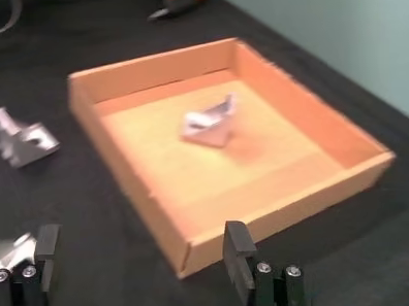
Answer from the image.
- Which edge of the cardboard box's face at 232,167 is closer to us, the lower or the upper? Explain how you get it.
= Normal (right, down, forward): x=0.21, y=-0.69, z=-0.70
Result: The lower edge.
